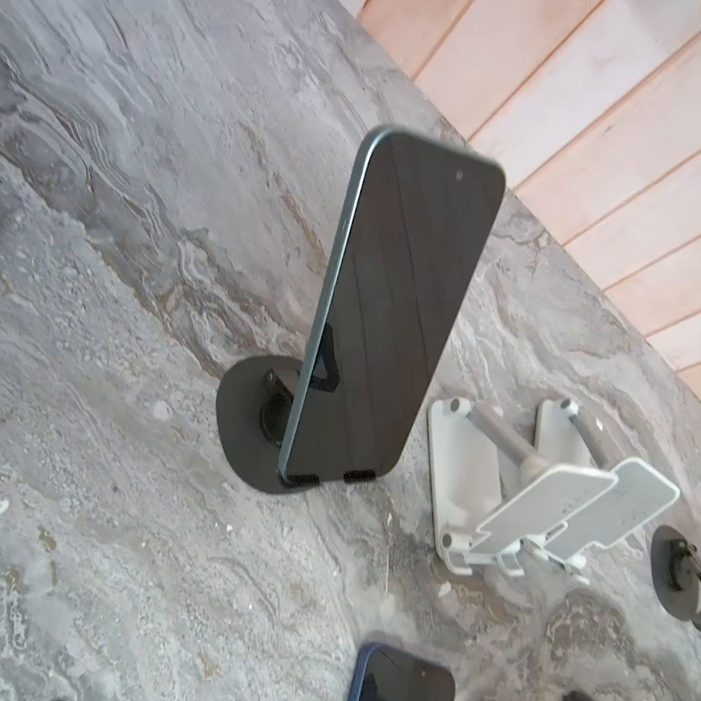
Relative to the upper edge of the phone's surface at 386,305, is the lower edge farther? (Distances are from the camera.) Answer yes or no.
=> yes
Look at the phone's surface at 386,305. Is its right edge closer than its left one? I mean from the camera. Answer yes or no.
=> no
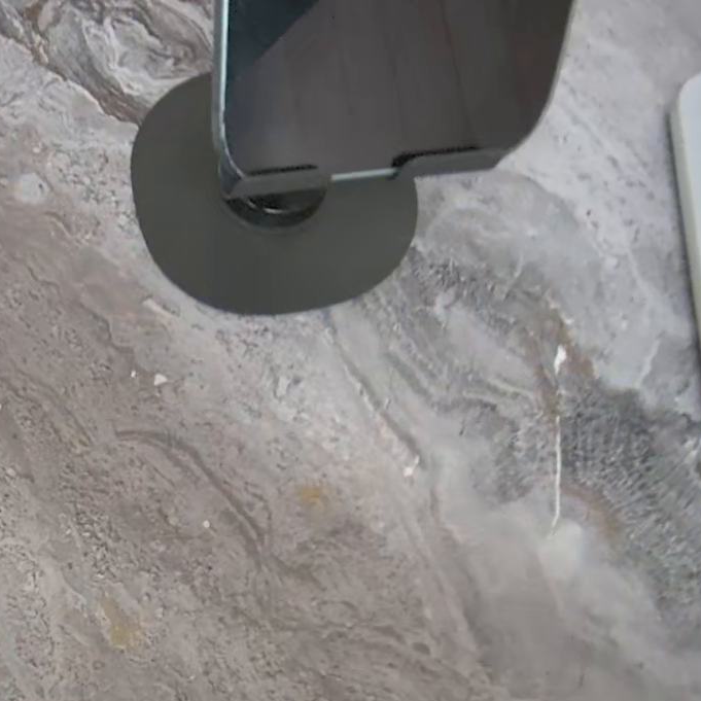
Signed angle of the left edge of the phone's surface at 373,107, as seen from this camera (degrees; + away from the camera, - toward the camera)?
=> -23
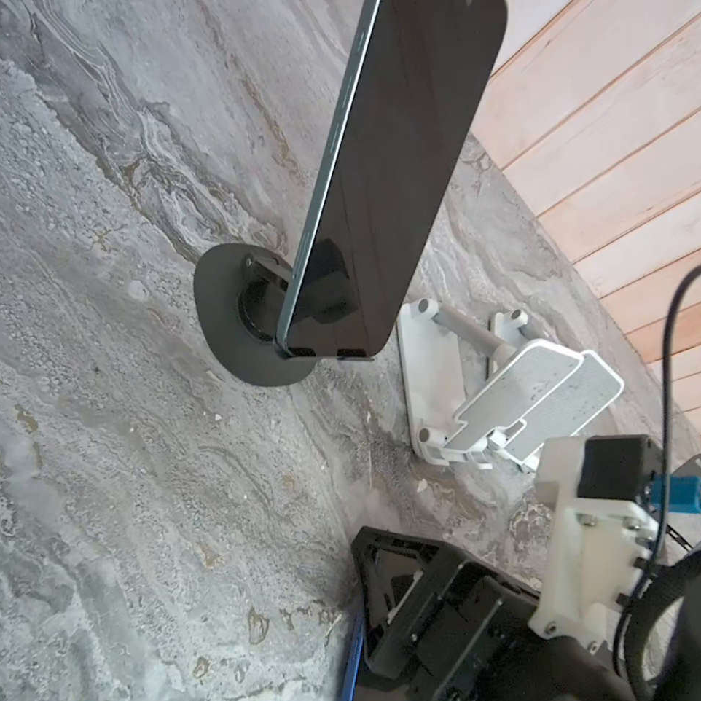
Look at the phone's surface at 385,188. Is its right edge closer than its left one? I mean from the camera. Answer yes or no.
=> no
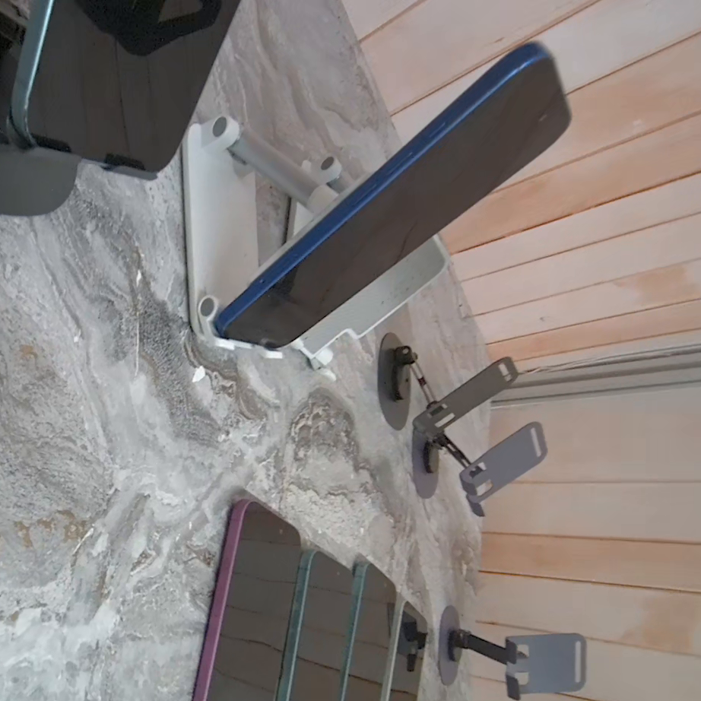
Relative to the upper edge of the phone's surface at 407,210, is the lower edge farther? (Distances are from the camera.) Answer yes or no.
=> yes
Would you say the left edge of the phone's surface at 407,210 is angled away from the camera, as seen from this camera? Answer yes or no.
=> no
